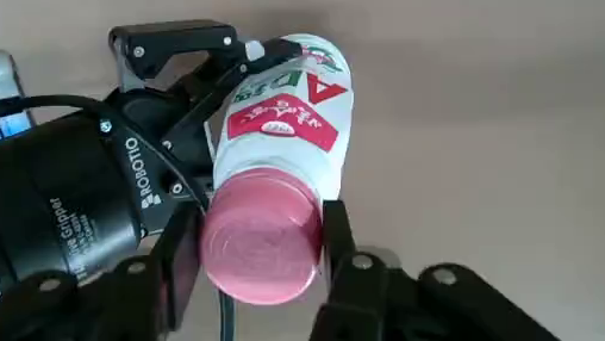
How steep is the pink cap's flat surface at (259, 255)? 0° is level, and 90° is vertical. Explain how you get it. Normal (right, down, forward): x=0.00, y=0.33, z=-0.94
Up: x=-0.08, y=0.44, z=-0.90
Result: 8 deg
